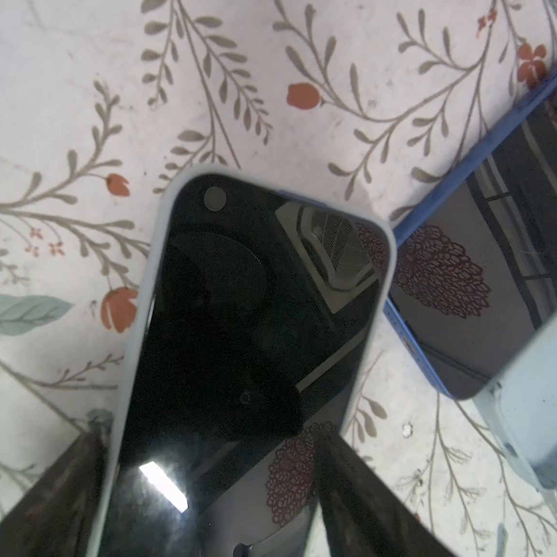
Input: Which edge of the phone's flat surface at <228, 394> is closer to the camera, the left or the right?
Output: Left.
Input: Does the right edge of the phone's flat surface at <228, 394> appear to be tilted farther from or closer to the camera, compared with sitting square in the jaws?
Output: Farther.
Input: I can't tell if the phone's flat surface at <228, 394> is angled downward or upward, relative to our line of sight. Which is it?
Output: Down.
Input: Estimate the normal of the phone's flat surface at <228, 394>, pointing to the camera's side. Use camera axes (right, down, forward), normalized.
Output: x=0.43, y=0.13, z=-0.89
